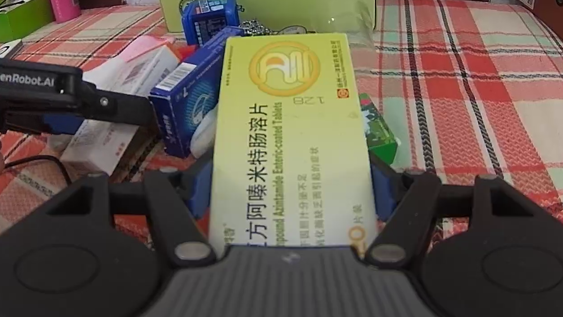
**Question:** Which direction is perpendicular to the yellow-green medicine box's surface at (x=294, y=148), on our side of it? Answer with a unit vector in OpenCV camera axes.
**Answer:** x=-0.08, y=-0.42, z=-0.90

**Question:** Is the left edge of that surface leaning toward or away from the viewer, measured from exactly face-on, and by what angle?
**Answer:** 3 degrees away.

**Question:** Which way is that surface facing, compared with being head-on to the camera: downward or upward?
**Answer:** Up.

